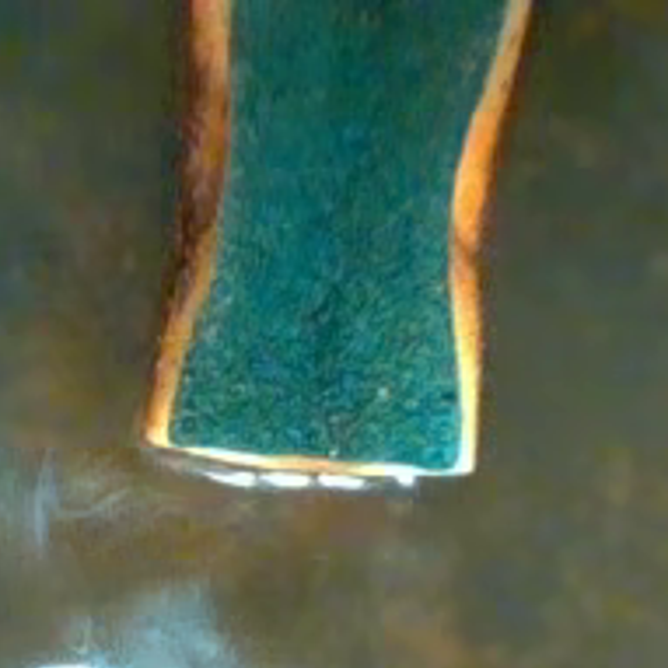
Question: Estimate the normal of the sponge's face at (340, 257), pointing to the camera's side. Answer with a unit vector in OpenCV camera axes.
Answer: [0.01, 0.03, -1.00]

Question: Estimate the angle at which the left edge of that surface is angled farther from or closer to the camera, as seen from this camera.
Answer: closer to the camera by 1 deg

